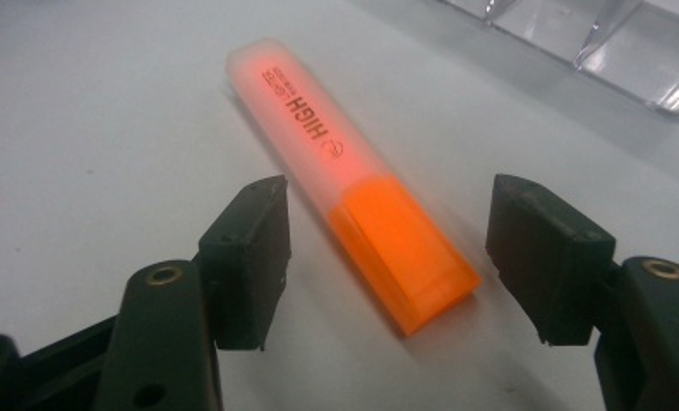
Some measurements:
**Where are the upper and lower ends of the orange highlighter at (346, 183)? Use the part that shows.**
(243, 44) and (443, 313)

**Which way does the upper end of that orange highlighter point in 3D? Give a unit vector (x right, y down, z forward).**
(-0.51, -0.73, 0.46)

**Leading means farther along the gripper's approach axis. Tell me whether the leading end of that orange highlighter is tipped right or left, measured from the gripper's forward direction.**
Left

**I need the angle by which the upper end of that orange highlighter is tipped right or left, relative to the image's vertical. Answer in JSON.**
{"direction": "left", "degrees": 37}

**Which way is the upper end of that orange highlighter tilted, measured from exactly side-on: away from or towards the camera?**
Away

